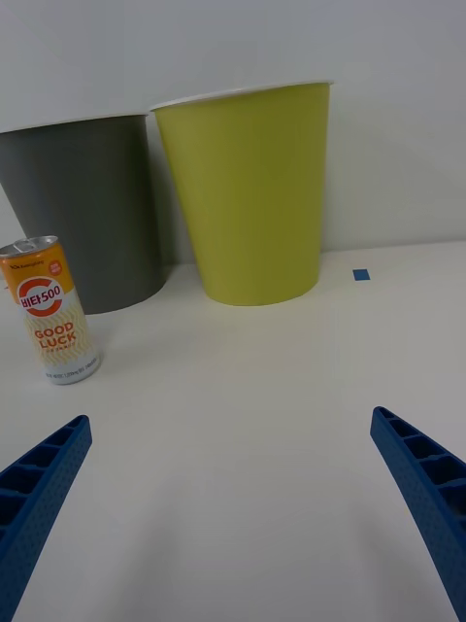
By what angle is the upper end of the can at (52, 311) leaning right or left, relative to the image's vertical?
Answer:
19° left
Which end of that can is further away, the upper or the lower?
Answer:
the lower end
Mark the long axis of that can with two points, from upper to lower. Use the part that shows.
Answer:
(27, 238) and (76, 381)
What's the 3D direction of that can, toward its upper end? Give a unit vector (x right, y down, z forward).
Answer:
(-0.10, -0.90, -0.43)
